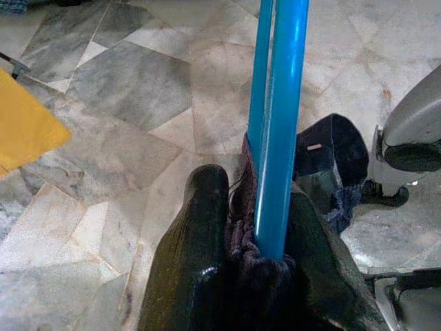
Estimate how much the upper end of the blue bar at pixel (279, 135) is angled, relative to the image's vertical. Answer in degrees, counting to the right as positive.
6
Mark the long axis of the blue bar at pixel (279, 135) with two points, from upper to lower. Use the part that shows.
(294, 0) and (265, 257)
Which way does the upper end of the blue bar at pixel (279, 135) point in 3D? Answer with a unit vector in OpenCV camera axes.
(0.11, -0.99, 0.00)
